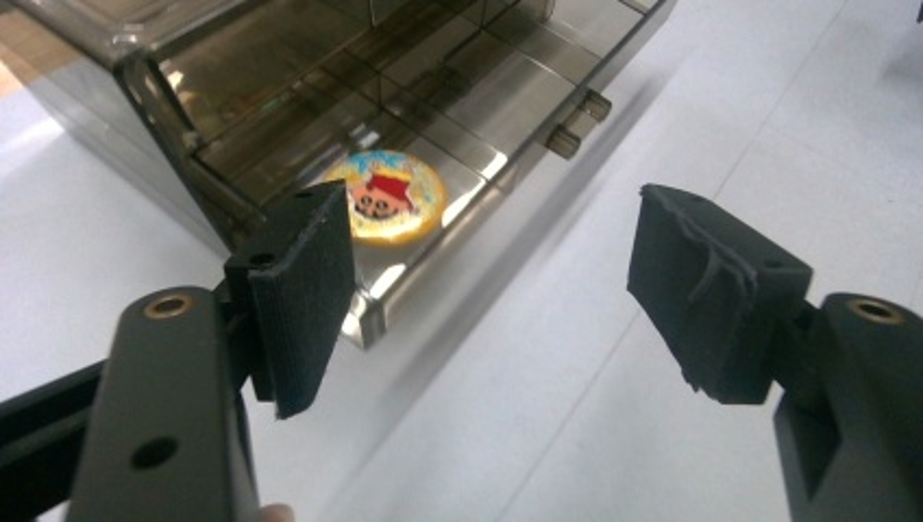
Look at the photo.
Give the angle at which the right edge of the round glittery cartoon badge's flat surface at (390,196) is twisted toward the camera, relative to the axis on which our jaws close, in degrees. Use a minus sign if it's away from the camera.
-6
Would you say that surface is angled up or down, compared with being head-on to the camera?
Up.
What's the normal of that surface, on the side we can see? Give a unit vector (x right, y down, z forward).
[0.11, -0.53, -0.84]
